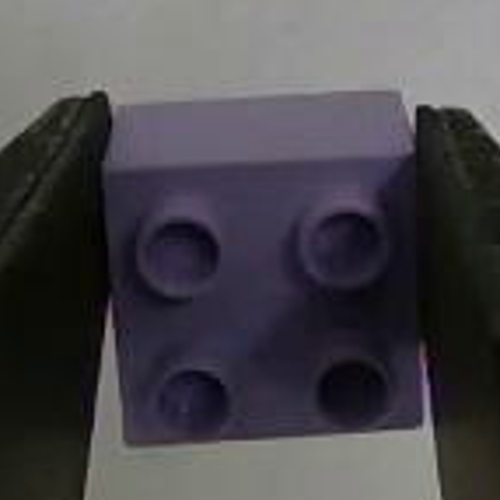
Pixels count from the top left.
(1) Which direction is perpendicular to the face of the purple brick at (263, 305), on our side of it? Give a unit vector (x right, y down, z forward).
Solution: (0.00, 0.38, -0.93)
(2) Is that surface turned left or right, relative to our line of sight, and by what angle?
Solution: right by 1 deg
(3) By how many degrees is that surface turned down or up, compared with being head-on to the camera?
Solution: down by 25 deg
